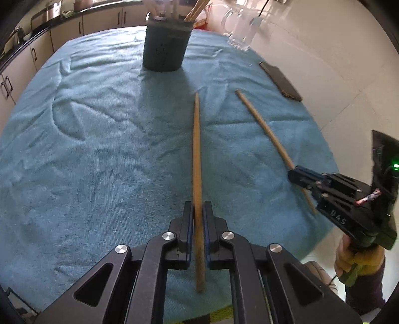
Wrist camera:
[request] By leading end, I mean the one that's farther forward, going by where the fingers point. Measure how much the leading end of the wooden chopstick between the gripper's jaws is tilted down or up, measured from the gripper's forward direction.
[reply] 44 degrees up
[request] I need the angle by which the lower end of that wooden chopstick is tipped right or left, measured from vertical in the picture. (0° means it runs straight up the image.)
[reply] 1 degree right
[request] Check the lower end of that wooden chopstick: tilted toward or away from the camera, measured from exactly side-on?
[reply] Toward the camera
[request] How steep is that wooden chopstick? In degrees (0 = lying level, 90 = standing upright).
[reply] 5 degrees
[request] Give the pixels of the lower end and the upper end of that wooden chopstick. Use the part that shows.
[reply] (x=200, y=292) and (x=195, y=92)
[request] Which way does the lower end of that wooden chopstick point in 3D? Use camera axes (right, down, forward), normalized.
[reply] [0.03, 0.85, -0.53]
